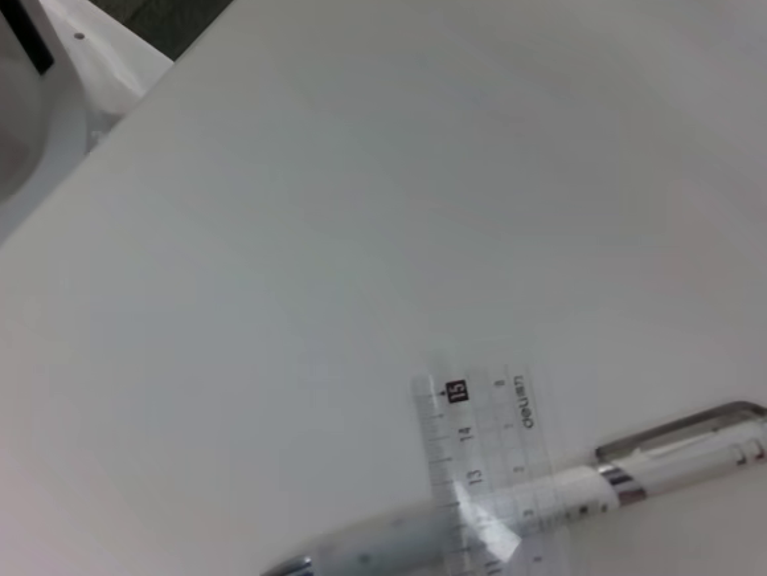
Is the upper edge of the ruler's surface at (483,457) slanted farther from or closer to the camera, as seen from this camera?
farther
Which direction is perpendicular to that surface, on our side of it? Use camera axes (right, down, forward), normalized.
[0.07, -0.34, -0.94]
